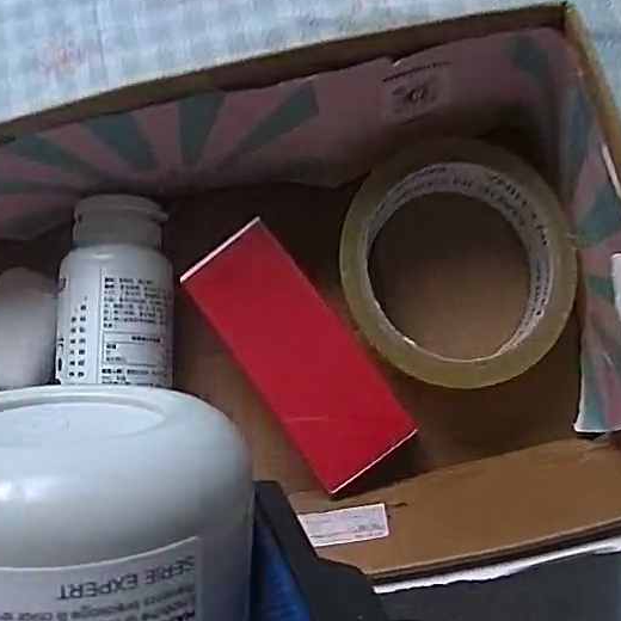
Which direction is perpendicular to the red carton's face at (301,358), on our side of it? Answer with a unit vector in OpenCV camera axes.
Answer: (-0.10, -0.13, -0.99)
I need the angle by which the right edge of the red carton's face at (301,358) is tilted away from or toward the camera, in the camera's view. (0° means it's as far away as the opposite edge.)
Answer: toward by 6 degrees
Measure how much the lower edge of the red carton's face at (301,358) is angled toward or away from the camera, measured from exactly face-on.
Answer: toward by 4 degrees
